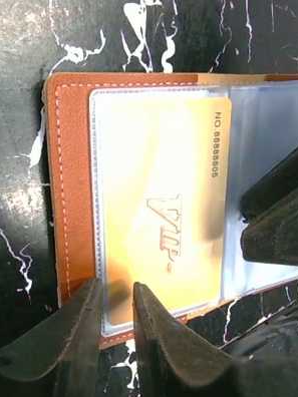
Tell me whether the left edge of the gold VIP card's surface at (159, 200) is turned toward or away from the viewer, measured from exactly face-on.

toward the viewer

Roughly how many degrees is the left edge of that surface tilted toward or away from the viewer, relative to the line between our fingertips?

toward the viewer by 25°

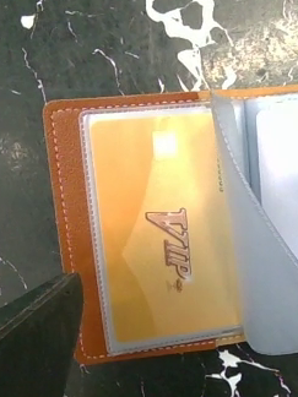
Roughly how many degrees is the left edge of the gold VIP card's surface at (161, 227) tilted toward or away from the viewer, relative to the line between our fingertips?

toward the viewer by 9°

